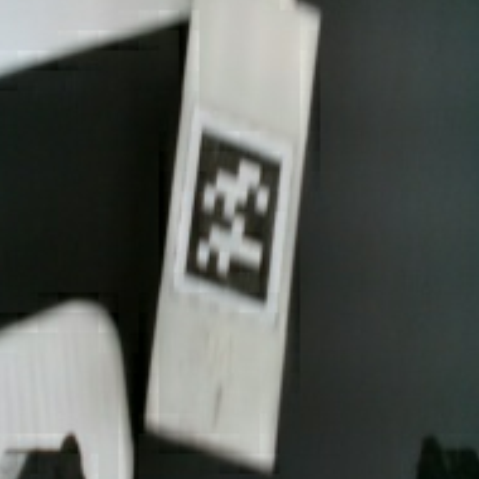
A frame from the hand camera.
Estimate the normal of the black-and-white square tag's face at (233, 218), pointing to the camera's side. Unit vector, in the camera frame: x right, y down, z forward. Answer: x=0.11, y=-0.18, z=-0.98
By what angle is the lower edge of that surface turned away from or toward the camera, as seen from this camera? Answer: 12° toward the camera
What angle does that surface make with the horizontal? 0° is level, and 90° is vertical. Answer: 4°
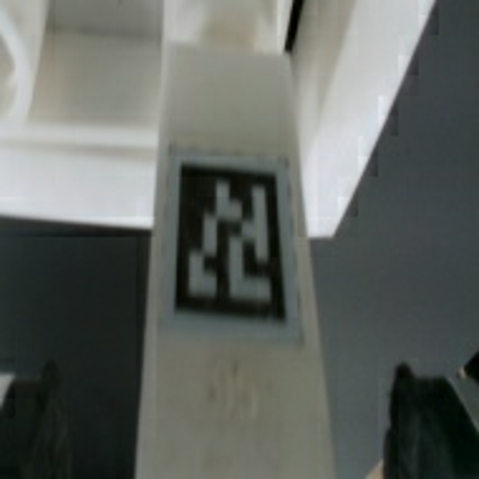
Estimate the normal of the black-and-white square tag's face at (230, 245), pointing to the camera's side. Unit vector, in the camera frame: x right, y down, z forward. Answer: x=0.15, y=-0.55, z=-0.82
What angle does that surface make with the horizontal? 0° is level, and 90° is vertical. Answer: 89°
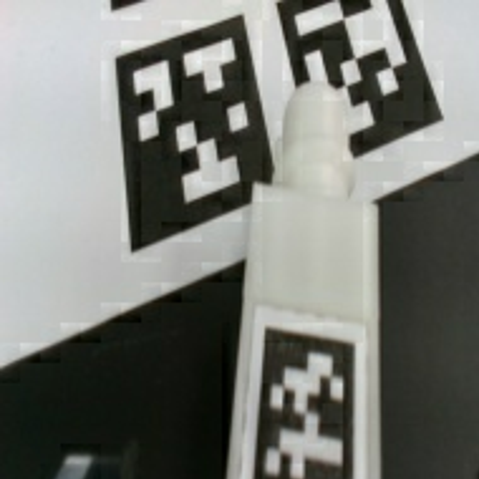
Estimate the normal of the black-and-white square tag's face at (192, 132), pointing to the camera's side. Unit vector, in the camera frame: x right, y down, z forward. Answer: x=-0.08, y=-0.52, z=-0.85
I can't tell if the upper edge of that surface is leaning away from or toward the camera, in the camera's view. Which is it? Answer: Away from the camera
